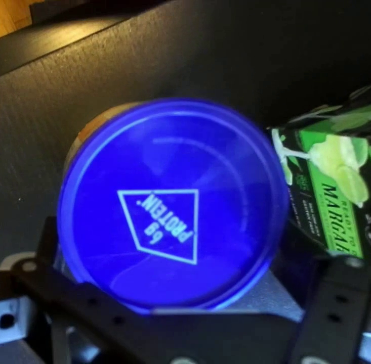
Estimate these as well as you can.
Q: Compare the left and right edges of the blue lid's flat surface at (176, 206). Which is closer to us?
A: Left
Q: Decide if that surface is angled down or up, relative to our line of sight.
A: Down
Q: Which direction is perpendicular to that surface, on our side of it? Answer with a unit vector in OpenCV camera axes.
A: x=0.27, y=0.16, z=-0.95
